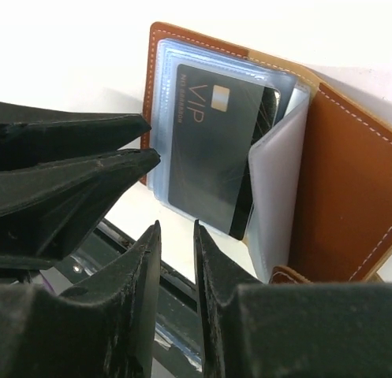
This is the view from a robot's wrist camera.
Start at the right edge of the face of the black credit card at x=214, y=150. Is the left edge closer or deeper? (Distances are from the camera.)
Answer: deeper
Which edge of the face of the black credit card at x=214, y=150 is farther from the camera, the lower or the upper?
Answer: the lower edge
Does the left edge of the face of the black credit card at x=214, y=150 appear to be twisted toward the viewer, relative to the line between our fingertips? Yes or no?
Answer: no
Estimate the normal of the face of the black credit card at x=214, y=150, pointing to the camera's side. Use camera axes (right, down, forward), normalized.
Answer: x=-0.57, y=0.41, z=-0.71
